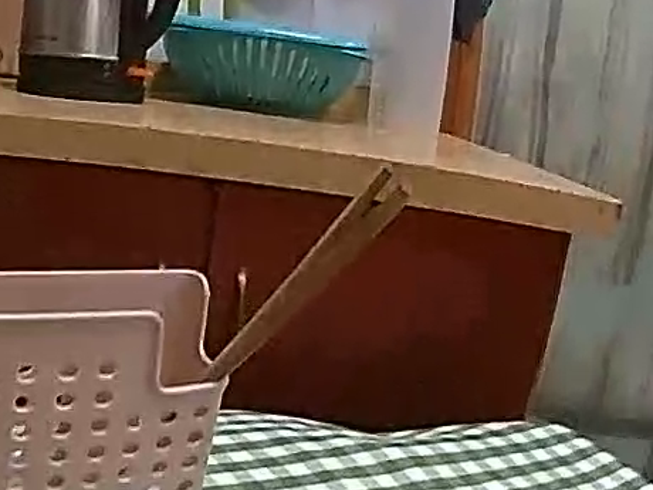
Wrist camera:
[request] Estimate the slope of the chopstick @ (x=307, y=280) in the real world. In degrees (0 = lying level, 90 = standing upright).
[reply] 56°
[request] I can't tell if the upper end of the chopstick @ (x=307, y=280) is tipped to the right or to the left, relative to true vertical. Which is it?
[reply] to the right
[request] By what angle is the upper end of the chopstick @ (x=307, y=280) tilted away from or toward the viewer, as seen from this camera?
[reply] toward the viewer by 9°
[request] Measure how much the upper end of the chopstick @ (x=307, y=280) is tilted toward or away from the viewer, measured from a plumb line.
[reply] away from the viewer by 3°
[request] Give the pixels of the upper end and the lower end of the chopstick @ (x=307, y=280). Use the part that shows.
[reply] (x=402, y=179) and (x=209, y=378)
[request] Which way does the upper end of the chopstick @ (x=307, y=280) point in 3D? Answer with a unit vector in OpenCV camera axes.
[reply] x=0.69, y=-0.71, z=-0.11
